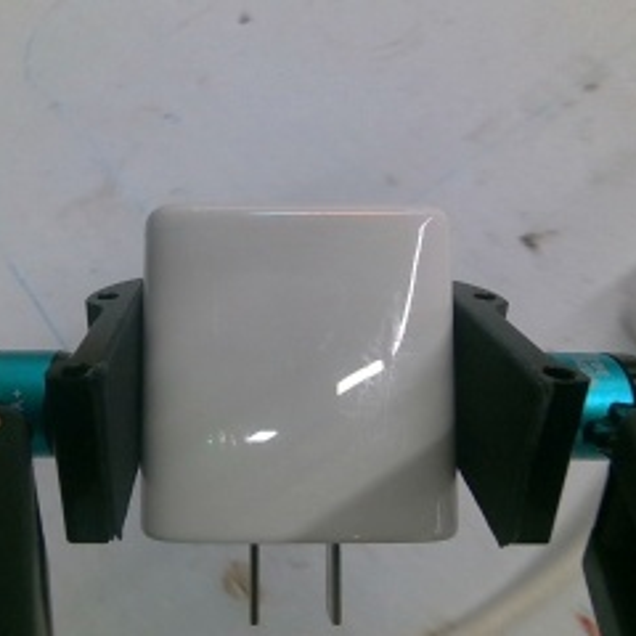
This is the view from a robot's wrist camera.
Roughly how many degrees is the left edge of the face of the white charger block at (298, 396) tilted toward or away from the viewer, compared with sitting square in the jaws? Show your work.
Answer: Normal (right, down, forward): x=0.11, y=-0.08, z=-0.99
Line between the fingertips: x=0.99, y=0.00, z=0.14
Result: 2° away
